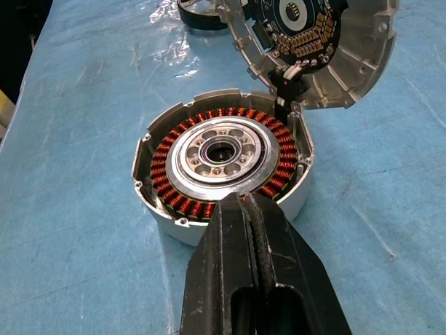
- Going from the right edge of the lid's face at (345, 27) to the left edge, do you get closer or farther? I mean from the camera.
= farther
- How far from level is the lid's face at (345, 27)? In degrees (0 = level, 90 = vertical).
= 81°
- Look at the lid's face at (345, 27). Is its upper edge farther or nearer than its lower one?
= nearer
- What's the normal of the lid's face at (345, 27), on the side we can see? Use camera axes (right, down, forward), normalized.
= [-0.82, 0.43, -0.38]
